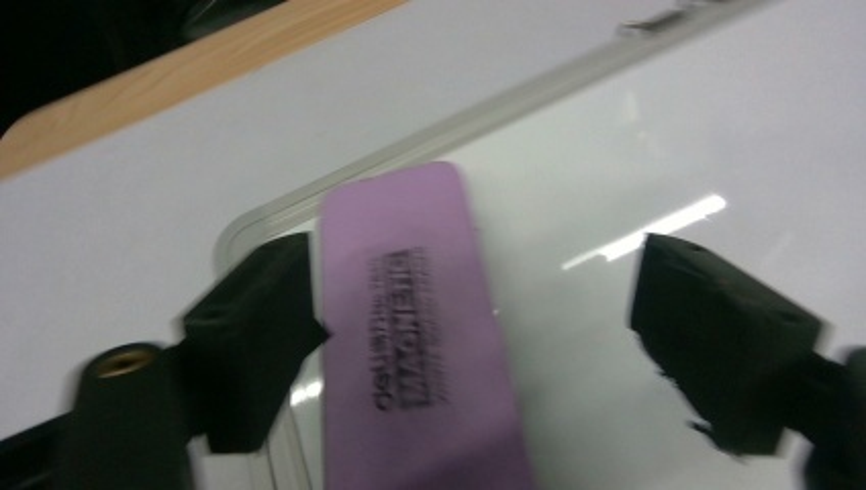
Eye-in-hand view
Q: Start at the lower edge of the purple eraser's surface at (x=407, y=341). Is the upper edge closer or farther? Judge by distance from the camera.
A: farther
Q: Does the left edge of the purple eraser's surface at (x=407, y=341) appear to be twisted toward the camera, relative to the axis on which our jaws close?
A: no
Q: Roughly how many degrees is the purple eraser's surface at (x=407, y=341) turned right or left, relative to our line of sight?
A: left by 13 degrees
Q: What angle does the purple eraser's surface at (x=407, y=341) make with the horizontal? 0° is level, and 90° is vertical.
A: 5 degrees
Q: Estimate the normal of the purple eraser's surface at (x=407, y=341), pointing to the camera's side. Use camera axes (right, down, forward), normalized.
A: (-0.16, -0.50, -0.85)
